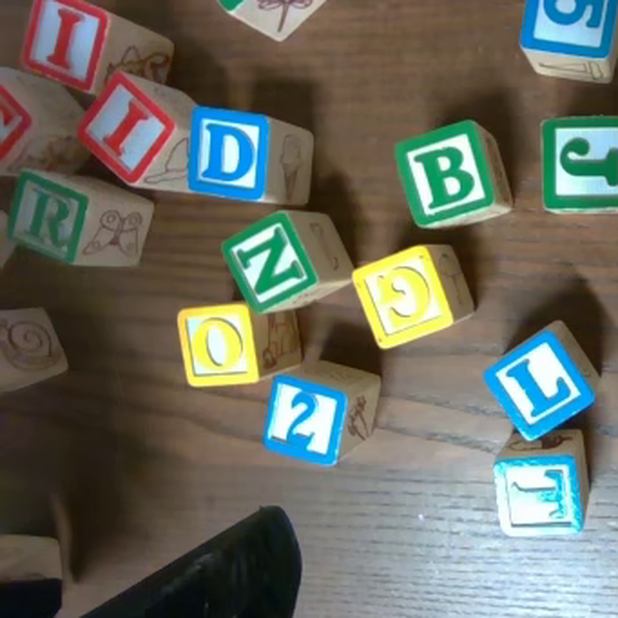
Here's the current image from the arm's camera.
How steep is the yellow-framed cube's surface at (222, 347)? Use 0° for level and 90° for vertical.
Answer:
1°
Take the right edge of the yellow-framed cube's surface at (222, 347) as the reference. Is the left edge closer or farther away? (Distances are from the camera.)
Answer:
farther away
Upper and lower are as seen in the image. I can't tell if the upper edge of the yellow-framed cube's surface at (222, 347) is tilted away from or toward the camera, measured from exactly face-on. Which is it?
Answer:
toward
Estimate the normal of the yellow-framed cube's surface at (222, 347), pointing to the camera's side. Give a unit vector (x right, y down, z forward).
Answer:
x=-0.51, y=0.11, z=-0.86
